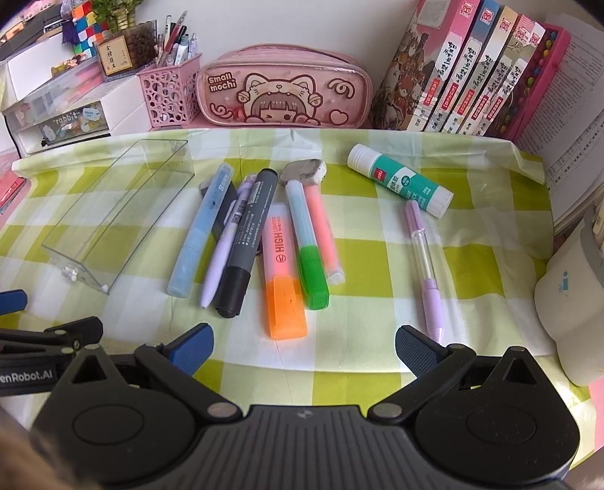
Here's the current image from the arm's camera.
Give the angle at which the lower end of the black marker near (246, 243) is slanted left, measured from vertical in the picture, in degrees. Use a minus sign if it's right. 17
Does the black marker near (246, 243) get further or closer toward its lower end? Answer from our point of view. closer
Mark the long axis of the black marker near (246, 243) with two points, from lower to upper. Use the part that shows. (224, 317) and (270, 169)
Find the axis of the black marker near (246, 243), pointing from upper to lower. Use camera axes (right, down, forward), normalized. x=-0.18, y=0.86, z=-0.48
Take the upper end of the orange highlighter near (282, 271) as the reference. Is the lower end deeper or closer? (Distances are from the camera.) closer
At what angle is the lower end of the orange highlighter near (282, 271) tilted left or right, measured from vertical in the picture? 4 degrees right
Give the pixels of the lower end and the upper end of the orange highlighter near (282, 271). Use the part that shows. (287, 339) and (277, 202)
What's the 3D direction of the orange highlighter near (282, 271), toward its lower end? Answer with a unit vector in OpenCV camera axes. x=0.10, y=0.76, z=-0.64
